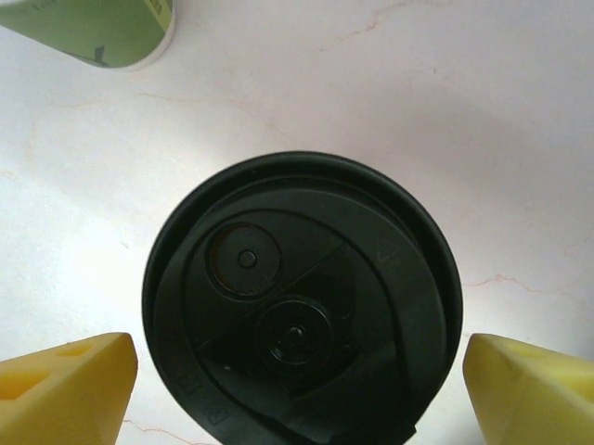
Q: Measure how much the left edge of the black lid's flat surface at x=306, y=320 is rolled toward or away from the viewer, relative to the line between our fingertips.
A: 3 deg away
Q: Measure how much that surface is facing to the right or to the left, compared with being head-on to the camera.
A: 2 deg left
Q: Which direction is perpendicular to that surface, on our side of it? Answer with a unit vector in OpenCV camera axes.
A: x=-0.06, y=0.05, z=-1.00
